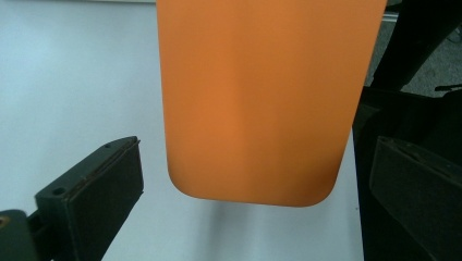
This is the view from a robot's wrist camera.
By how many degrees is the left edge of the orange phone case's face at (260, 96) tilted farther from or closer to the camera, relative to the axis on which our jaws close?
farther from the camera by 4°
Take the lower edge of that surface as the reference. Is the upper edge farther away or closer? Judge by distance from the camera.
closer
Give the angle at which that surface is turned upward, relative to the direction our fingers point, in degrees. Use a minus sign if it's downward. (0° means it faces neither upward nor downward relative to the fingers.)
-6
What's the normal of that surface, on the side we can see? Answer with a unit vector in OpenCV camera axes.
(-0.07, 0.40, -0.91)
